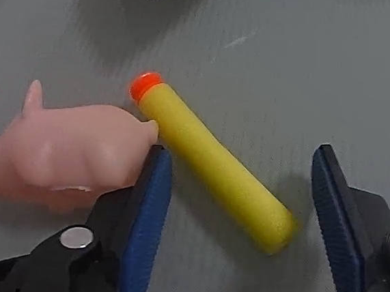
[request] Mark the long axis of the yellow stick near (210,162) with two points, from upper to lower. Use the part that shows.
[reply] (137,77) and (286,244)
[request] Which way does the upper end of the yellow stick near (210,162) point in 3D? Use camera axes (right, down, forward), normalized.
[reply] [-0.61, -0.70, 0.39]
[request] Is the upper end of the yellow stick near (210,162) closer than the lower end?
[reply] nope
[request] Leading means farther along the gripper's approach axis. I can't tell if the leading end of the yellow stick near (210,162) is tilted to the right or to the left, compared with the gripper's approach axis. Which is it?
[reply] left
